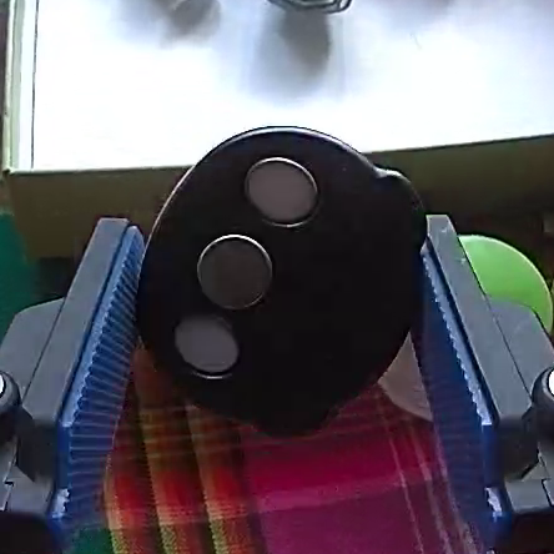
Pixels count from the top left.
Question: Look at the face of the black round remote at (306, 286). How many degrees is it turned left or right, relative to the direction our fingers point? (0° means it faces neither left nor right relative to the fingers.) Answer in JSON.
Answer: {"direction": "left", "degrees": 6}

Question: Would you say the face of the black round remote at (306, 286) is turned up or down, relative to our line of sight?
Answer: Down.

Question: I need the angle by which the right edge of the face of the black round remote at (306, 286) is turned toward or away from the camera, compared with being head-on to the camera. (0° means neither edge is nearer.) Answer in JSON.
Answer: {"direction": "toward", "degrees": 2}

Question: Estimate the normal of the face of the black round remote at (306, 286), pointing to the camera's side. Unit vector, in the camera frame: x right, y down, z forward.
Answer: [-0.08, 0.14, -0.99]

